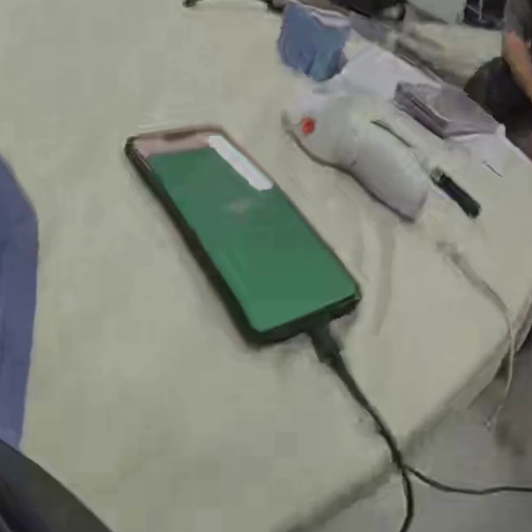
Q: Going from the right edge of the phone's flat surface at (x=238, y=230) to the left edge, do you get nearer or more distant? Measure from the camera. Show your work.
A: Normal (right, down, forward): x=0.34, y=-0.68, z=-0.64
Result: nearer
